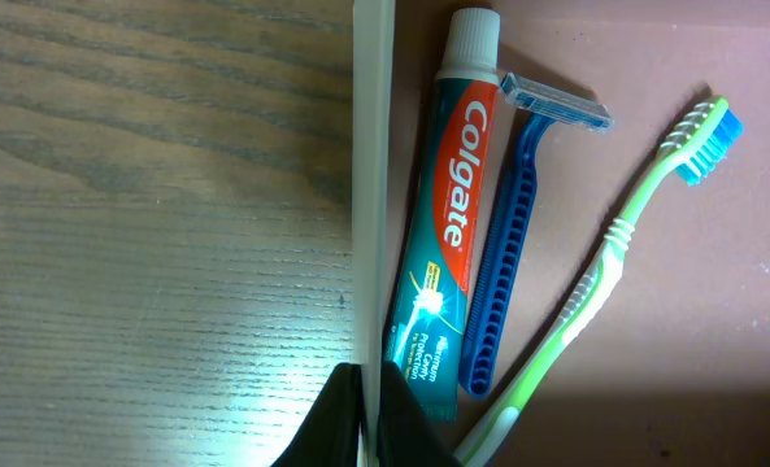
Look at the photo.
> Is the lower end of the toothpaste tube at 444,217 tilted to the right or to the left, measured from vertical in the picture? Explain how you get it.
Ends: lower 411,414; upper 478,8
Result: left
